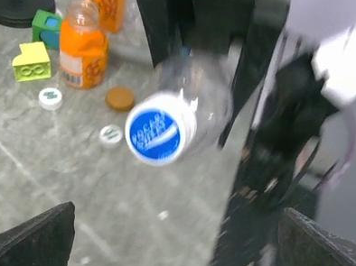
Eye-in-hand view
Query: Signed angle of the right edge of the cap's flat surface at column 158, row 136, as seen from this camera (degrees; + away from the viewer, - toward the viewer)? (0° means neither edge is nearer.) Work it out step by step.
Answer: Normal (right, down, forward): (-0.17, 0.20, -0.96)
Result: -13
